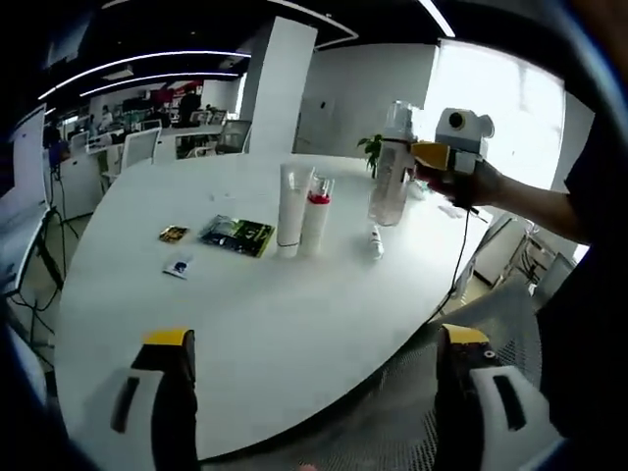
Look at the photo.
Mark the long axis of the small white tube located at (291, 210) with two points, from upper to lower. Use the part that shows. (297, 163) and (286, 257)
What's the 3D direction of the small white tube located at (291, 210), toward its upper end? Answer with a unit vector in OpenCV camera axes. (0.15, -0.84, -0.52)
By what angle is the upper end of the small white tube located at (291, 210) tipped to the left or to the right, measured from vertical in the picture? 6° right
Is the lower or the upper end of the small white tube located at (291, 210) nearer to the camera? upper
